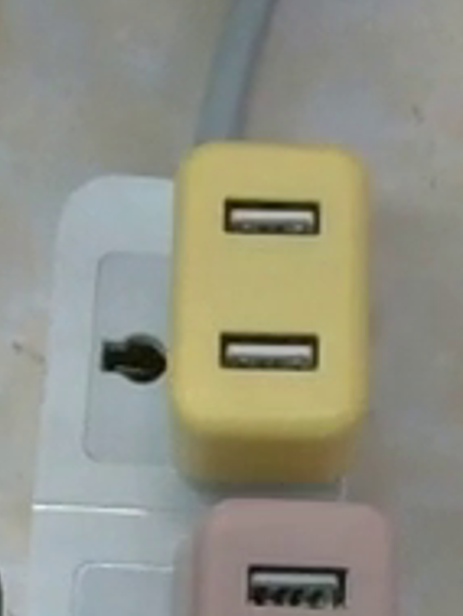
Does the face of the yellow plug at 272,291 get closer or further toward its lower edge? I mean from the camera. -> closer
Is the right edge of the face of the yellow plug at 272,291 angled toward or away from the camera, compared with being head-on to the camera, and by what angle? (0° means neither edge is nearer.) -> 2° away
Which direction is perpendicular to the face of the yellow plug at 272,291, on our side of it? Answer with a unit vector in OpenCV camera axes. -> x=0.00, y=-0.29, z=-0.96
